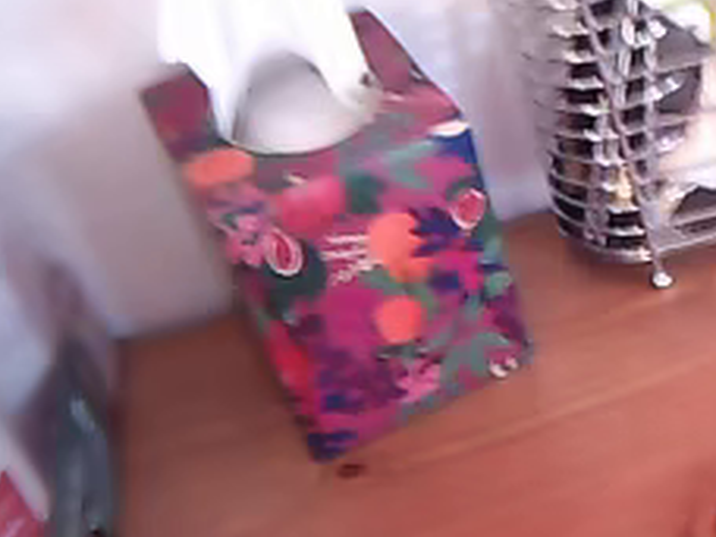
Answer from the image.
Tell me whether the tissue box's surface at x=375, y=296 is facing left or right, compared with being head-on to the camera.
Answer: right
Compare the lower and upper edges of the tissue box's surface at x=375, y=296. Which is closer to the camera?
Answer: the upper edge
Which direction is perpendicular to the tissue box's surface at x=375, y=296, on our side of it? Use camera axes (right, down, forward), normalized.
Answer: [0.35, 0.49, -0.80]
